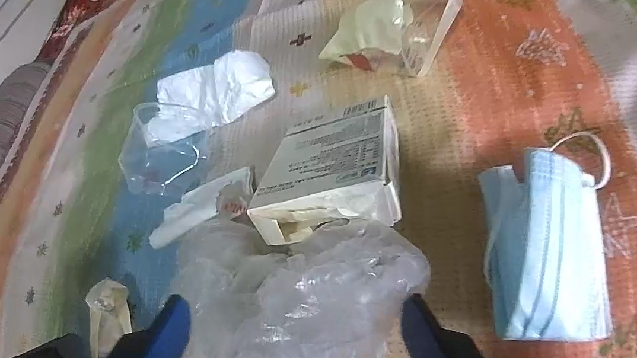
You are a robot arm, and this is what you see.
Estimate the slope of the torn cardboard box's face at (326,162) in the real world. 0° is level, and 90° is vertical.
28 degrees
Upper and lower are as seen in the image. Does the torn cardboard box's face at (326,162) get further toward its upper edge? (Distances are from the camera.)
yes
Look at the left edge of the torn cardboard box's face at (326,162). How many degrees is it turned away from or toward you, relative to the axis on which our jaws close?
away by 24 degrees
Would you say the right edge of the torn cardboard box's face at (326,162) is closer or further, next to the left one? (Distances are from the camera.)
closer
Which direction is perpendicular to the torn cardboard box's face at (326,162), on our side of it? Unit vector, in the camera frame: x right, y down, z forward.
(-0.37, -0.81, -0.44)
